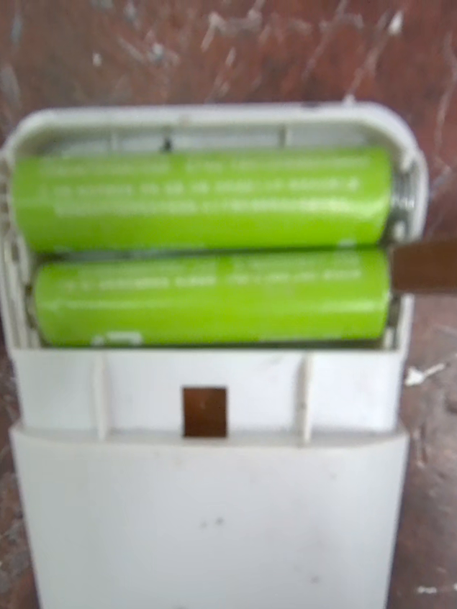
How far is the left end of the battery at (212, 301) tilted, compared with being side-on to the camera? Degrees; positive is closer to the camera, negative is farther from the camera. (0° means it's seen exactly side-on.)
-8
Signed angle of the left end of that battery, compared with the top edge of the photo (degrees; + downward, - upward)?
3
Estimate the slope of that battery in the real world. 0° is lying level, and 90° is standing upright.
2 deg
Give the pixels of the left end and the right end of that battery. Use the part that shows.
(33, 310) and (389, 292)
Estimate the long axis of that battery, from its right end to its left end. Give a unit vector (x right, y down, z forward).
(-0.99, 0.04, 0.10)
